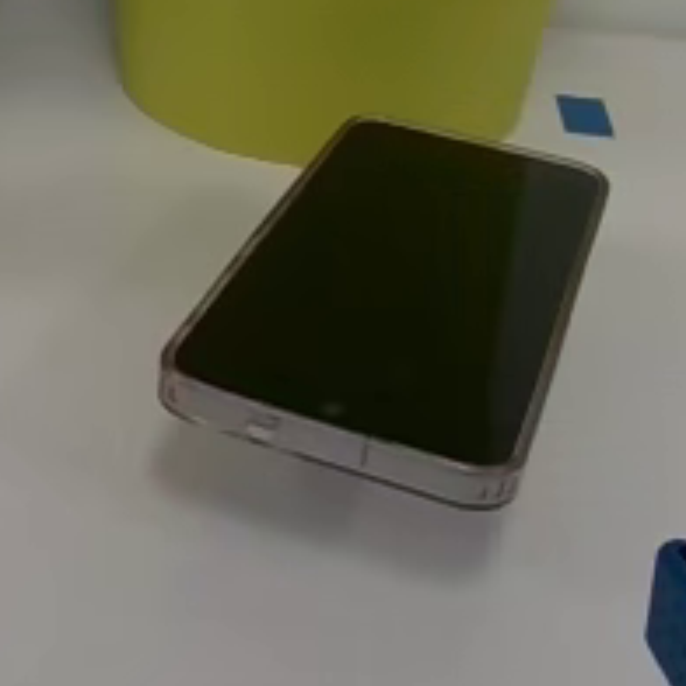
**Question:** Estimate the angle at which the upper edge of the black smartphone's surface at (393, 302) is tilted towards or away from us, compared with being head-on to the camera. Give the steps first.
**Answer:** Normal (right, down, forward): (0.14, -0.83, -0.54)
Result: 59° away from us

